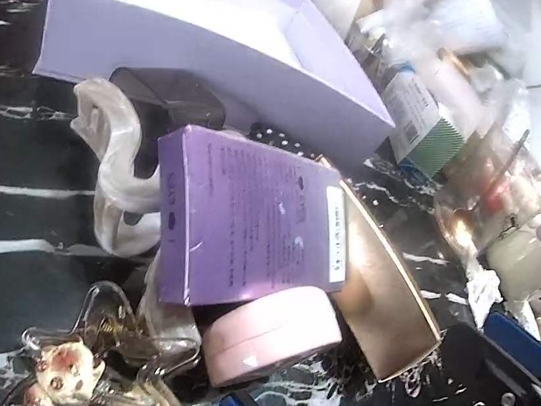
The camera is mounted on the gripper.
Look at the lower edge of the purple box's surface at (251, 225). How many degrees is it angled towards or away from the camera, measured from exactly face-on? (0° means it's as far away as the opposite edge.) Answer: 4° towards
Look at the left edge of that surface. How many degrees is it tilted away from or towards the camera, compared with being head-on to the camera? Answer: 49° towards
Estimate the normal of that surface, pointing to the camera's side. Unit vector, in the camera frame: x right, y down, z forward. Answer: (0.78, -0.09, -0.62)
